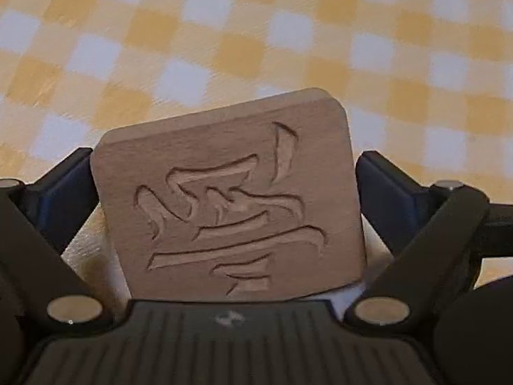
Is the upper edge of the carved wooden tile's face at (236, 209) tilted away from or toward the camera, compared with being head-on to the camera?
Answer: toward the camera
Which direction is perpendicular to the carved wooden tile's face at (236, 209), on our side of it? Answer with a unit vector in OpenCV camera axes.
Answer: (0.07, 0.31, -0.95)
